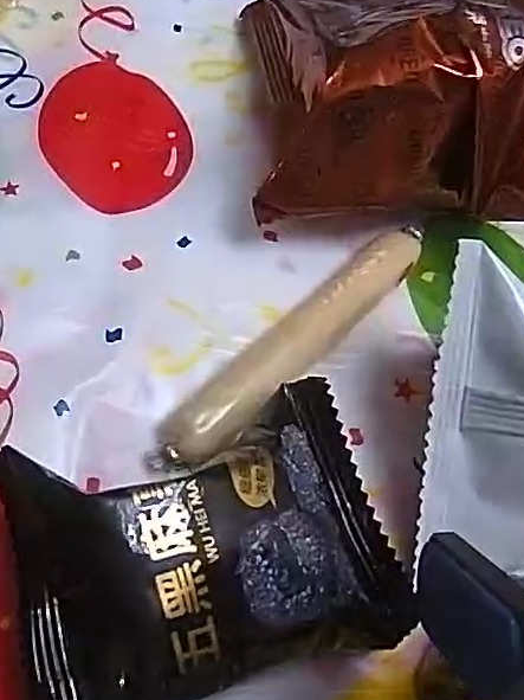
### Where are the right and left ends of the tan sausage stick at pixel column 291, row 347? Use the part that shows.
column 418, row 232 and column 163, row 460

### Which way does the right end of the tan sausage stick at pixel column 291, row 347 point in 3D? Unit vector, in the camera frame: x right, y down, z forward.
(0.66, -0.58, 0.48)

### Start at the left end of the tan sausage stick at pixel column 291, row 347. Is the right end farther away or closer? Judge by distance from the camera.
farther away

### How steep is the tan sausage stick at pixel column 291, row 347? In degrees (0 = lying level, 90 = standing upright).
2°

